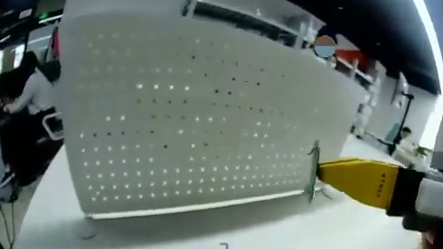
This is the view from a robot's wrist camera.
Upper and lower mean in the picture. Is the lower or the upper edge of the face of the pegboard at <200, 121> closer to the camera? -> Upper.
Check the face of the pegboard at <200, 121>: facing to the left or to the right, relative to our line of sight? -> Right.
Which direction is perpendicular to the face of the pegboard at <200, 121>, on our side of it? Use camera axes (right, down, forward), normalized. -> x=0.35, y=0.33, z=-0.88
